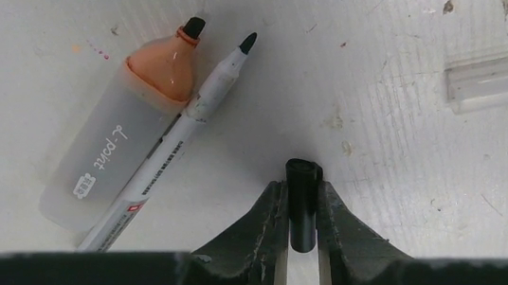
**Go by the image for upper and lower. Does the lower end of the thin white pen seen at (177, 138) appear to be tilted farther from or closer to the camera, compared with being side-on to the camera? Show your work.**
Ends: lower (88, 256); upper (256, 34)
Axis, upper to lower (right, down, forward): (-0.59, 0.68, 0.43)
Result: Farther from the camera.

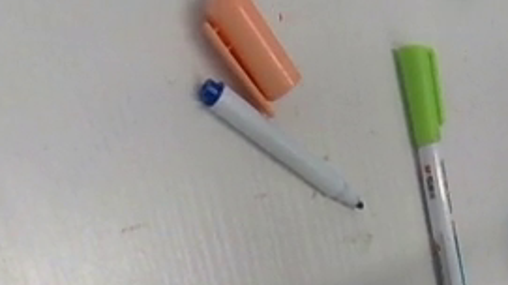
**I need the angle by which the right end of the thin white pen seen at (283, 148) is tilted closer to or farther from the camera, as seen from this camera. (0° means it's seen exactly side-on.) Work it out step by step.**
Ends: right (362, 207); left (201, 87)
Axis, left to right (right, down, forward): (0.74, 0.51, 0.44)
Result: 28° farther from the camera.

